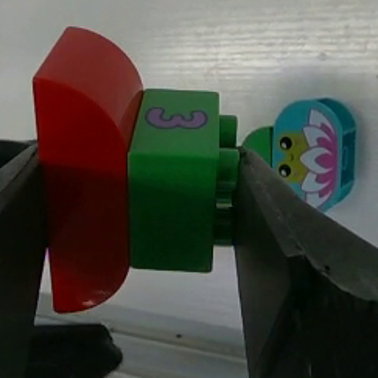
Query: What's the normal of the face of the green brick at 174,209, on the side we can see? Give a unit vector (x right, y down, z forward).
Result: (-0.07, 0.55, -0.83)
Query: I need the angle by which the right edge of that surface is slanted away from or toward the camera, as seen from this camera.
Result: 7° toward the camera.
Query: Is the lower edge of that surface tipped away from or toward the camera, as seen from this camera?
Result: Away from the camera.
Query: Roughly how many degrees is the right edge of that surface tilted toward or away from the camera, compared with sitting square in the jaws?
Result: 6° toward the camera.
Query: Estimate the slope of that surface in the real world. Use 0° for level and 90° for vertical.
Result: 32°.
